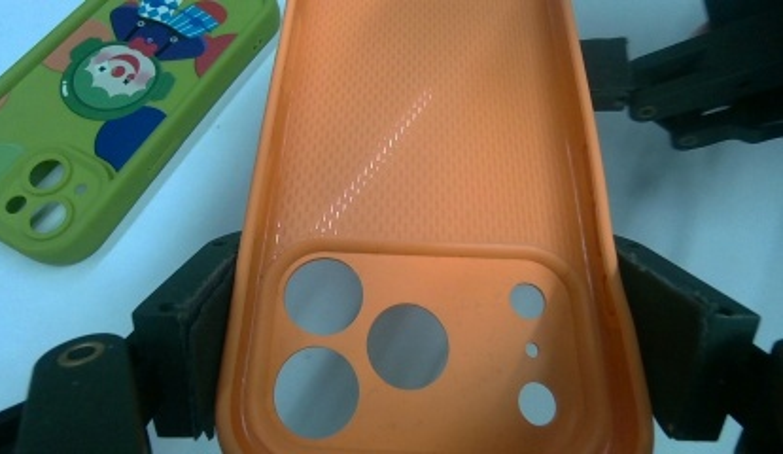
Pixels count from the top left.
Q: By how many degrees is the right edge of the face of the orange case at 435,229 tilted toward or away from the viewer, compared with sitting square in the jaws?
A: 0 degrees
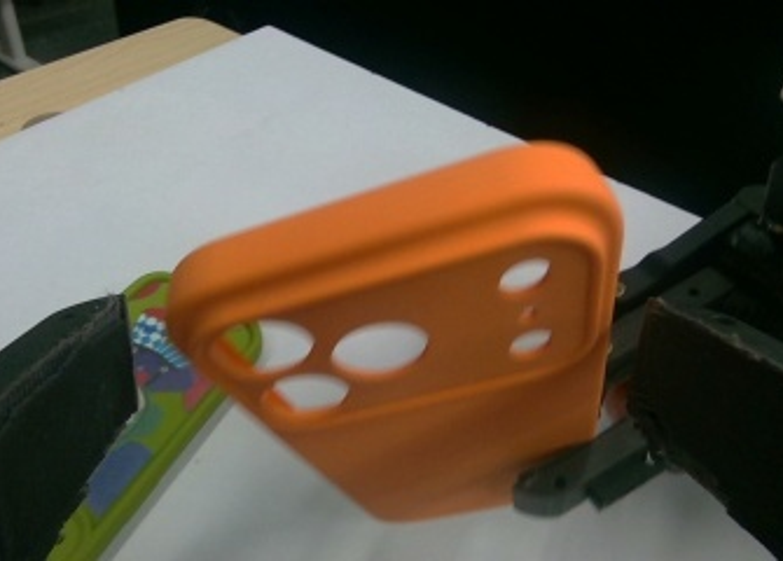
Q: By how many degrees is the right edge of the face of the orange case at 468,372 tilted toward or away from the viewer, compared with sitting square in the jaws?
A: 7 degrees away
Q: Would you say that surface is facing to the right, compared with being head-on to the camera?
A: Yes
